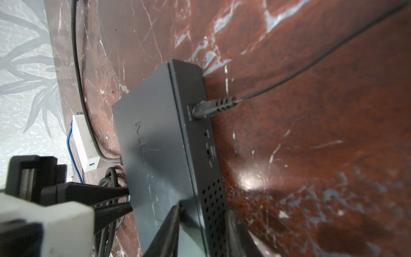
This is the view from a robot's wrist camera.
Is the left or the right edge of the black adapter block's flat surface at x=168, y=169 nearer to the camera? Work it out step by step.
Normal (right, down, forward): [-0.62, 0.17, -0.77]
Result: right
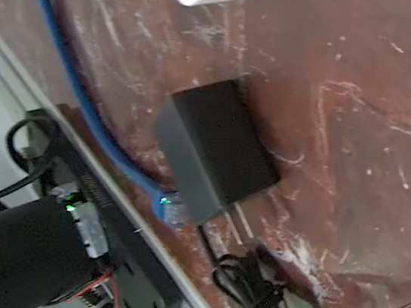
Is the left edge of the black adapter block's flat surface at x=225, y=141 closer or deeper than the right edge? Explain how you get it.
Normal (right, down, forward): [0.27, -0.26, -0.93]
Result: closer
